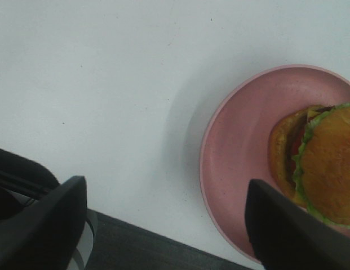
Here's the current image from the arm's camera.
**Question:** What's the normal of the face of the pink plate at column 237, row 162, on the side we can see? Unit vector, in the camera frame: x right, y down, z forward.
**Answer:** (0.19, 0.02, -0.98)

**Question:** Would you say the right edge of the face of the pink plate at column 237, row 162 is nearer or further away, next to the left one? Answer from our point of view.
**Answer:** Further away

